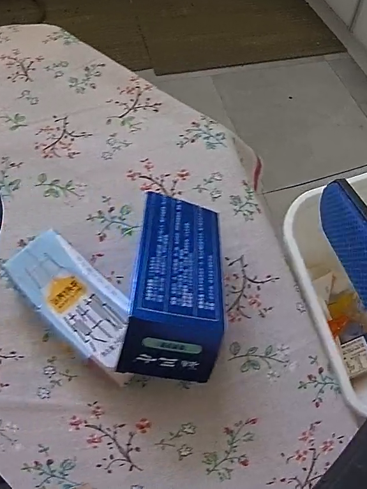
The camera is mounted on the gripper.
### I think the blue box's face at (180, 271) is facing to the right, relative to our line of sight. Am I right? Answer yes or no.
yes

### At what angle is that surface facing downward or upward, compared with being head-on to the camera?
up by 38°

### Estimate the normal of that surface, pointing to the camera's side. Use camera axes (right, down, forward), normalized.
x=0.29, y=-0.64, z=-0.71

